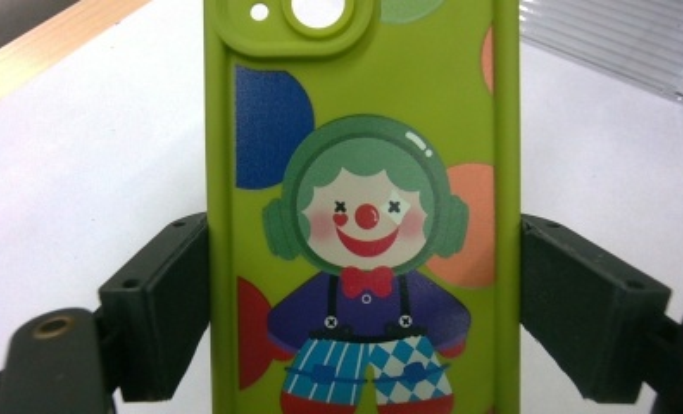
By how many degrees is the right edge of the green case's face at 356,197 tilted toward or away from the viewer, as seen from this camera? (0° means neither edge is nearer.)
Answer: 3 degrees away
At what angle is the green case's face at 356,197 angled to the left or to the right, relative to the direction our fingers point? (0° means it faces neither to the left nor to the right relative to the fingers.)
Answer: 1 degree left
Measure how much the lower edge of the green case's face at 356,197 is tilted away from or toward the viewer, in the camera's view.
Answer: 2 degrees away
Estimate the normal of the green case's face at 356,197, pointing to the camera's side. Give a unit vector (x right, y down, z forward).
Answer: x=0.01, y=0.07, z=-1.00
